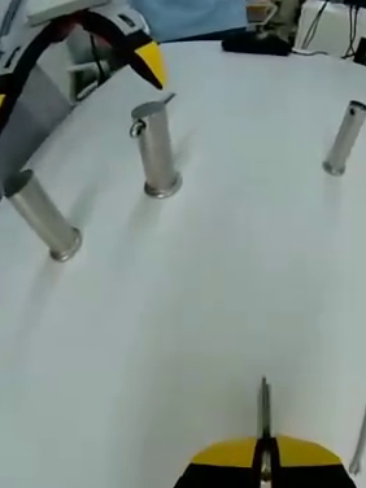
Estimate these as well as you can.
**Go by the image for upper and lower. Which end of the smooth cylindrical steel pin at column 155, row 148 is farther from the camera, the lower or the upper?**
lower

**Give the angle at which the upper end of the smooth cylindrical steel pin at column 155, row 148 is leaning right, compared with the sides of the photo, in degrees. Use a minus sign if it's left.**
-11

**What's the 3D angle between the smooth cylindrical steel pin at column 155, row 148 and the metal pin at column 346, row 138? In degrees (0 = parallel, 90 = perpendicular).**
1 degree

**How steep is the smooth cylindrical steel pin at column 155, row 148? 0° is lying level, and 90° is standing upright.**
89 degrees

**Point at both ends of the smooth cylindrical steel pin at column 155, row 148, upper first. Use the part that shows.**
column 147, row 100 and column 165, row 197

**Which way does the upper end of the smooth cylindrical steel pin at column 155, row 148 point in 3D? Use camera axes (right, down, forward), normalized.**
x=-0.13, y=-0.54, z=-0.83

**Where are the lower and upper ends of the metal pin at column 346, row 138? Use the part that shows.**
column 330, row 174 and column 360, row 102

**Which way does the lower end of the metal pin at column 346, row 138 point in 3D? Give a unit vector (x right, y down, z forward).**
x=0.15, y=0.53, z=0.83

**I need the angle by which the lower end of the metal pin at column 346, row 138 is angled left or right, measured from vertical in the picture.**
left by 23 degrees

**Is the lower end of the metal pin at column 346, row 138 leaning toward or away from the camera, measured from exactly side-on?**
away

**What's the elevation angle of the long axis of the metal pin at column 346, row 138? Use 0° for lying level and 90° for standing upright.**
89 degrees

